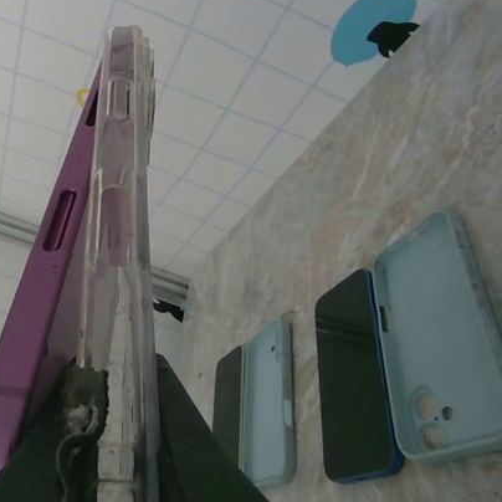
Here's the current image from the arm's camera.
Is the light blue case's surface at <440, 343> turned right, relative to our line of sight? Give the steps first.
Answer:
Normal (right, down, forward): (-0.87, -0.34, -0.36)
Result: no
